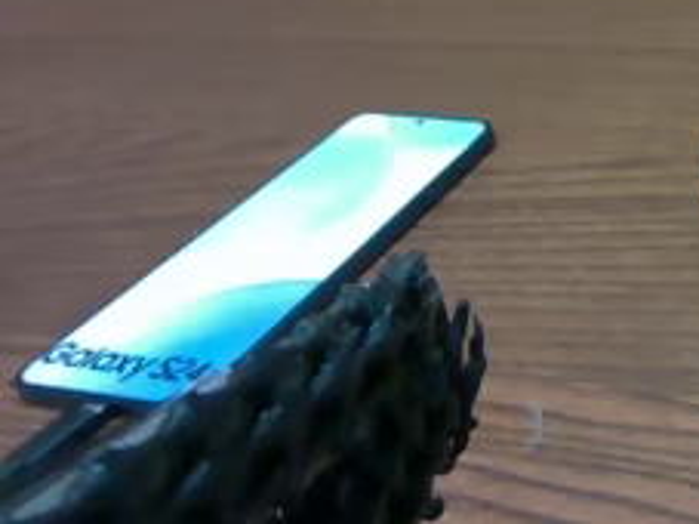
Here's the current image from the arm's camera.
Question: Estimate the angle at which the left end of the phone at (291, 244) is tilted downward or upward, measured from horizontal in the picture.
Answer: 37 degrees down

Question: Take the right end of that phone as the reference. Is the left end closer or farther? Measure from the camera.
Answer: closer

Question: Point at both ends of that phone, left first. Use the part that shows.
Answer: (53, 422) and (473, 107)

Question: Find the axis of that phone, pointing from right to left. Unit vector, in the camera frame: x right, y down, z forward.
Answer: [-0.67, 0.60, -0.43]

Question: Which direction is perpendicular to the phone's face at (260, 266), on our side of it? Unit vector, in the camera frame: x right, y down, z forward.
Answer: [-0.33, -0.77, -0.55]

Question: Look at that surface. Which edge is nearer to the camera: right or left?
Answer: right

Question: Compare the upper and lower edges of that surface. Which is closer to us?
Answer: lower

